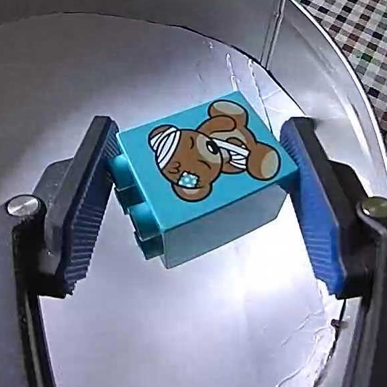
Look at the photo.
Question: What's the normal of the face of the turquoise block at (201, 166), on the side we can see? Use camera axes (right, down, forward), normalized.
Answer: (0.04, -0.45, -0.89)

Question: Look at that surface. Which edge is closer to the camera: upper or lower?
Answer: the lower edge

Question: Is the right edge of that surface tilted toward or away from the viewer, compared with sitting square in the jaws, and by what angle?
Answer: 2° away from the viewer

